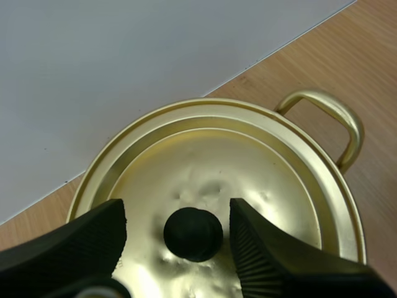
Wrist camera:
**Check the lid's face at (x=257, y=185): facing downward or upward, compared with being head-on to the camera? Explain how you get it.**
Normal (right, down, forward): x=-0.19, y=-0.37, z=-0.91
Result: up

